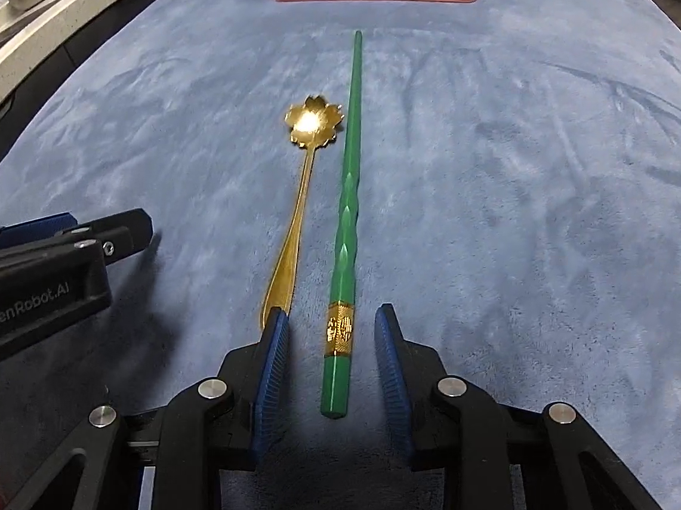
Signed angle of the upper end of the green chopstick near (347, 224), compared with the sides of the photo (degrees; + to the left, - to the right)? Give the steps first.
Ends: upper (359, 31); lower (332, 418)
Result: -4
